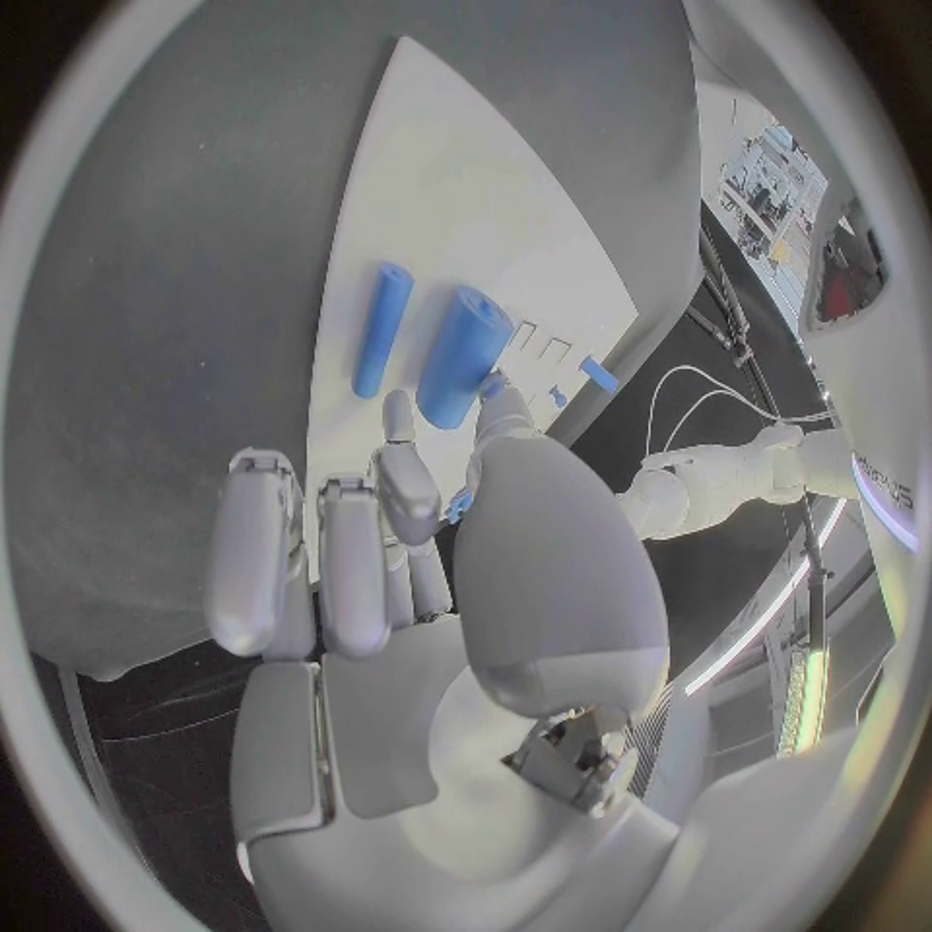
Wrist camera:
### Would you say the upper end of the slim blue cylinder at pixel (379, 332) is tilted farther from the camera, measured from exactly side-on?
no

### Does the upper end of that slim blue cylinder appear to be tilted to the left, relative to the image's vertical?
no

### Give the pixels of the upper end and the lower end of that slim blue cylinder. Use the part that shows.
(399, 267) and (361, 397)

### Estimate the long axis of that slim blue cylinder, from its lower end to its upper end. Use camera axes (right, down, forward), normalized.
x=0.49, y=-0.57, z=-0.66

